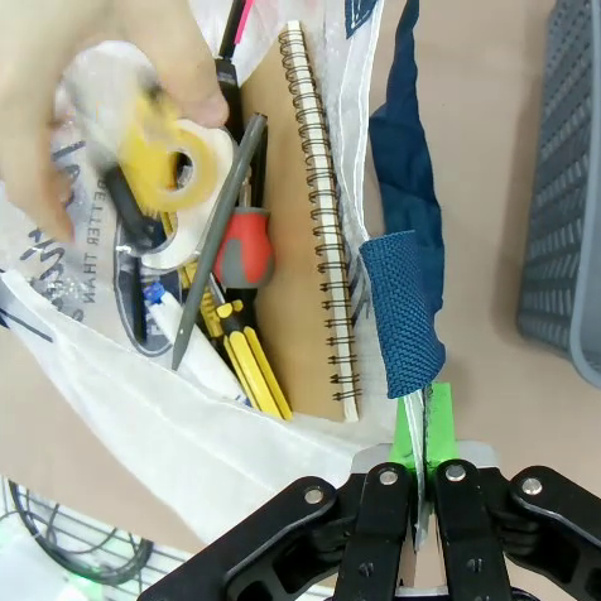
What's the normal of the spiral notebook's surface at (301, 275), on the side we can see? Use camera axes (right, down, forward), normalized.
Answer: [-0.81, 0.14, -0.57]
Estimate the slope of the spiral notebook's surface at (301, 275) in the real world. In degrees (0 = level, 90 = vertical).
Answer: 45°
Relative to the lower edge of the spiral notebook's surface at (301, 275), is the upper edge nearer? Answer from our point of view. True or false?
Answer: true
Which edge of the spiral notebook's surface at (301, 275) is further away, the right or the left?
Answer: left
